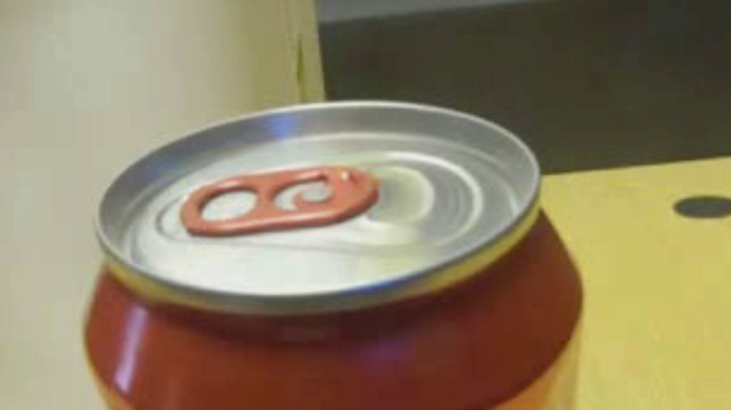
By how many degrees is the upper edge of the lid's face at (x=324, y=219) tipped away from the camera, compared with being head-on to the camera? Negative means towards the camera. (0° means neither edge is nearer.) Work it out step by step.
Normal (right, down, forward): x=-0.11, y=-0.84, z=-0.54
Result: 56
